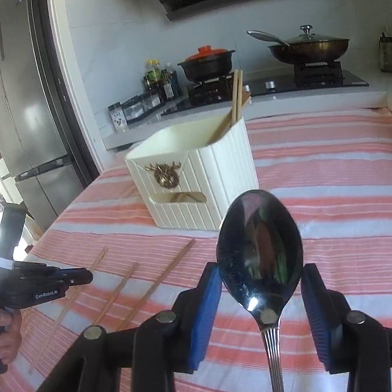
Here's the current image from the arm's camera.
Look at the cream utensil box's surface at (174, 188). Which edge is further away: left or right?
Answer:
Left.
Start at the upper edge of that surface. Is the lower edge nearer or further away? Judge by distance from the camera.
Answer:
Further away.
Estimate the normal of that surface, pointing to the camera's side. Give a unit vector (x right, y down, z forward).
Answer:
[-0.43, 0.58, -0.69]
